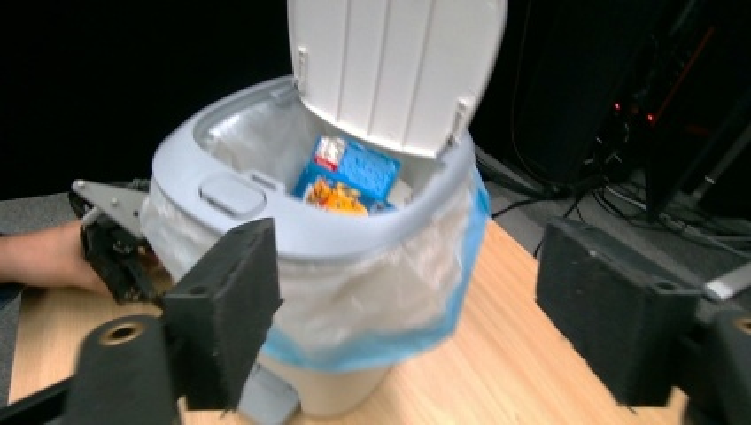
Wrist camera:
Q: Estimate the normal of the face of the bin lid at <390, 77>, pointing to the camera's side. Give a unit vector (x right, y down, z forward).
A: x=-0.51, y=0.45, z=-0.73
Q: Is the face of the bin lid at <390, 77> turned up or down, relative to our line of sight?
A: Down
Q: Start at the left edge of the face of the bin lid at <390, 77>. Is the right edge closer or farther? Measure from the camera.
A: Closer
